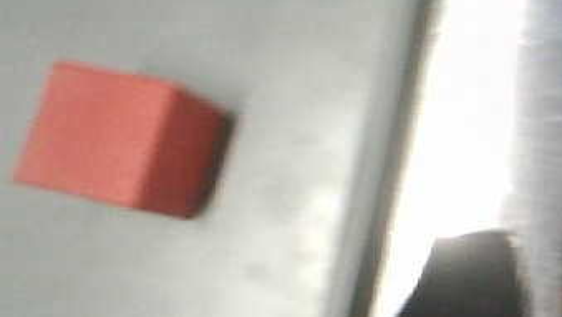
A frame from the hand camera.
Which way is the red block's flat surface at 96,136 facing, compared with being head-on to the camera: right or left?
left
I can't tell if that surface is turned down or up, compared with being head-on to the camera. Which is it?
up
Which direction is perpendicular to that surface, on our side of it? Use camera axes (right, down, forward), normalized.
[-0.27, -0.25, -0.93]
